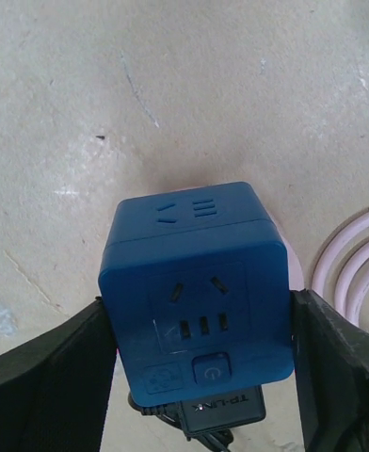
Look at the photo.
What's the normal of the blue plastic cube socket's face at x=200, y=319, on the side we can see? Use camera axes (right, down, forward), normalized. (0.03, 0.35, -0.94)
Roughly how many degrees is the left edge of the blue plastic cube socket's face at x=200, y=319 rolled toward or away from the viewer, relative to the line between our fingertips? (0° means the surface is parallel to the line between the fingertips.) 8 deg toward the viewer.
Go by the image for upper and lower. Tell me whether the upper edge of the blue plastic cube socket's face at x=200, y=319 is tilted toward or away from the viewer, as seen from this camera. Toward the viewer.
